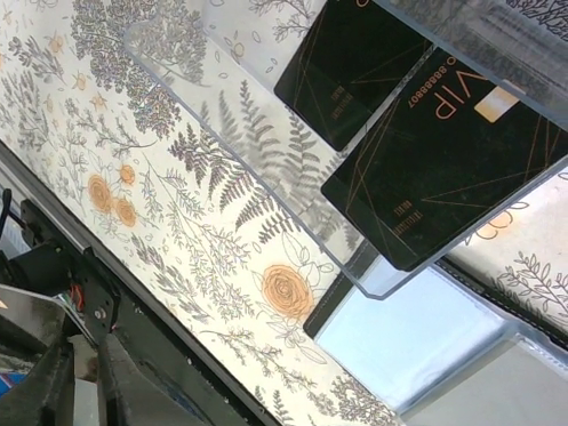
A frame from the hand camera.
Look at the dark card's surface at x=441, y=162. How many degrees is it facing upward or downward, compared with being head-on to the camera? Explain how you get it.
Normal (right, down, forward): [-0.58, 0.32, -0.75]
Result: Downward by 16°.
